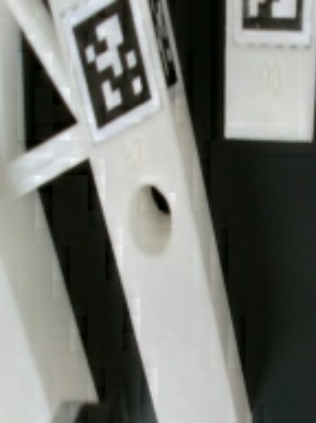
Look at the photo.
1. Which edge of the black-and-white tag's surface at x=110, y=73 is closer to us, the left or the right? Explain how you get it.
Normal (right, down, forward): (-0.24, 0.29, -0.93)
Result: Right
